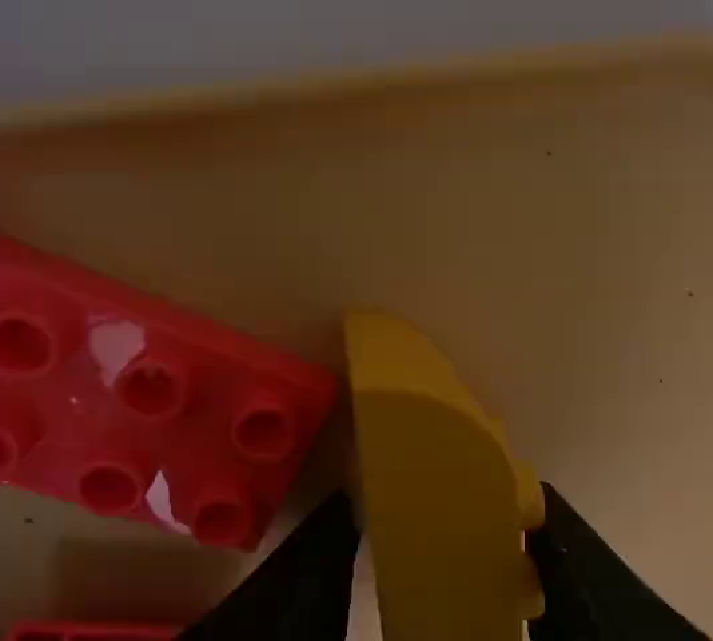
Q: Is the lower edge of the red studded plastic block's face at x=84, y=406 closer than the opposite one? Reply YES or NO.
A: NO
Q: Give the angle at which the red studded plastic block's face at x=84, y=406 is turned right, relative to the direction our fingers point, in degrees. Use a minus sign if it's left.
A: 14
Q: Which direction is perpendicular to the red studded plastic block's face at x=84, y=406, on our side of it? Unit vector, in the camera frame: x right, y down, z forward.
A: x=0.09, y=0.23, z=-0.97
